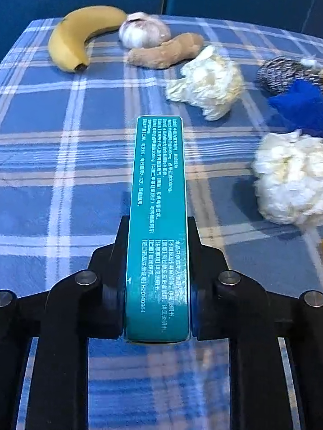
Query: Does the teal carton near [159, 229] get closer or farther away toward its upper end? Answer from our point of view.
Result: farther away
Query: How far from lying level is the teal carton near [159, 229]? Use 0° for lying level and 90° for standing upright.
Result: 3 degrees
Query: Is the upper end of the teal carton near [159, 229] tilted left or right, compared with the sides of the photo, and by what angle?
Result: right by 1 degree
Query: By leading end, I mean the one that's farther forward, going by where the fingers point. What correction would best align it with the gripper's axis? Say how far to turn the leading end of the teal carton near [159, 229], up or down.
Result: turn it down by 35 degrees
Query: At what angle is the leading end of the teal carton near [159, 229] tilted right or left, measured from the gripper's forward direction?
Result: right by 1 degree
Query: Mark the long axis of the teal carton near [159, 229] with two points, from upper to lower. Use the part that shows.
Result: [160, 115] and [158, 342]
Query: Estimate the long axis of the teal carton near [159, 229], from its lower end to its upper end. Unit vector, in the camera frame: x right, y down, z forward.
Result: (0.01, -0.90, 0.44)
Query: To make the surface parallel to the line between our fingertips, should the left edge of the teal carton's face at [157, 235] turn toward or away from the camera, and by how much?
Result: turn it away from the camera by 2 degrees
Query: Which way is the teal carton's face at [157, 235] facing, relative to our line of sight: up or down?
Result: up
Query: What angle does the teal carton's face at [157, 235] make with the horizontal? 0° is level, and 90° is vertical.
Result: 4 degrees
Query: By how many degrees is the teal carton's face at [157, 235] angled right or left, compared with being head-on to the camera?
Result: right by 2 degrees
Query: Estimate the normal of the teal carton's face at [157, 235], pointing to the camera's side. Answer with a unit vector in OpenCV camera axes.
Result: (0.04, -0.44, -0.90)
